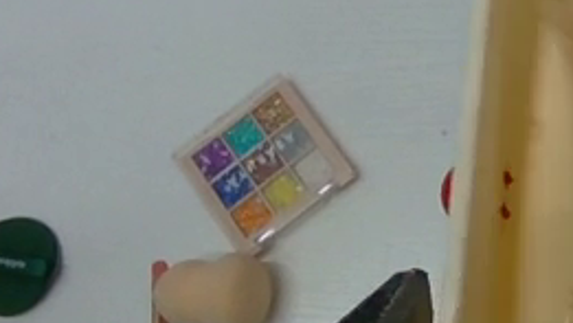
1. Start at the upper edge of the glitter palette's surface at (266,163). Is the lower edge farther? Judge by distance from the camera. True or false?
False
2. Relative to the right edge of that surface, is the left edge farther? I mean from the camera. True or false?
True
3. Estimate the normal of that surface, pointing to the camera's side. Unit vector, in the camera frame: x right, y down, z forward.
x=-0.36, y=-0.28, z=-0.89
